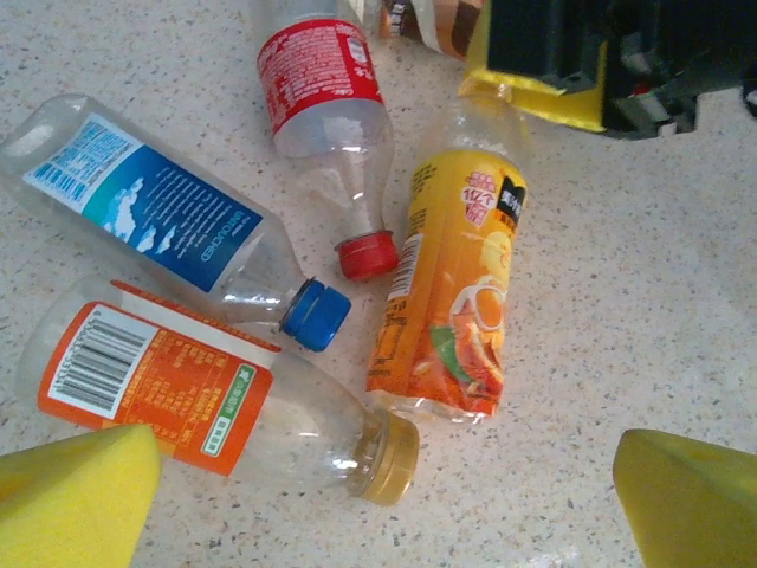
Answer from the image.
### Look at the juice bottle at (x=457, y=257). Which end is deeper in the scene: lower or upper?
Upper.

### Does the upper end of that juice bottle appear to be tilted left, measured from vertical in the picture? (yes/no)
No.

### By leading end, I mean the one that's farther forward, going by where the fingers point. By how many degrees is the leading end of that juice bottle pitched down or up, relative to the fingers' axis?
43 degrees up.

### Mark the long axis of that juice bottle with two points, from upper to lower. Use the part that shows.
(x=485, y=88) and (x=429, y=417)

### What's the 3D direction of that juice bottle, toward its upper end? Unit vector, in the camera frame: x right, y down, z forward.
(0.21, -0.92, 0.33)

